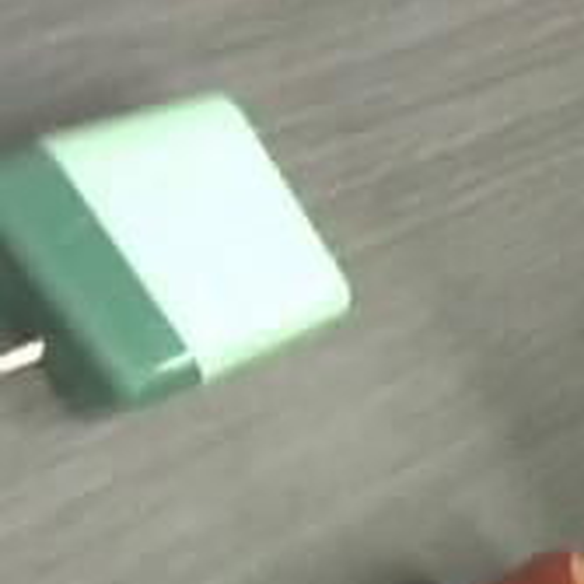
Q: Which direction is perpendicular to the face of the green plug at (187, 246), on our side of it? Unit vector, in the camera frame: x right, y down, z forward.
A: (0.39, -0.20, -0.90)
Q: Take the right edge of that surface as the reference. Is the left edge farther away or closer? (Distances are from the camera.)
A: closer
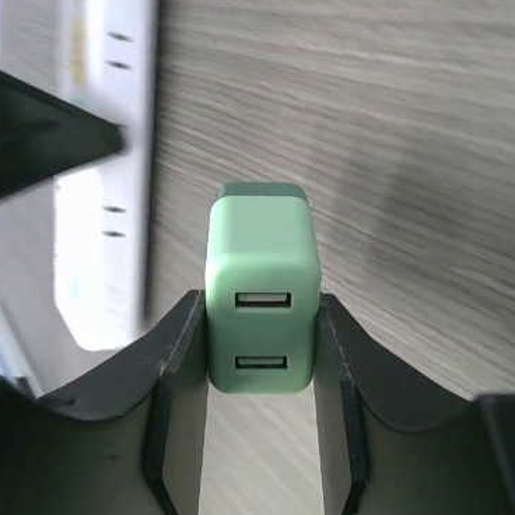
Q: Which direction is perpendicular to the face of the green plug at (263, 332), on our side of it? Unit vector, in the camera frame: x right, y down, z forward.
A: (0.02, 0.45, -0.89)
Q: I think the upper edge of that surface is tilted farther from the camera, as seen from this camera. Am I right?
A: nope
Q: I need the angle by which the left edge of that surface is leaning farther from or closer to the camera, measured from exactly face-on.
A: closer by 2 degrees
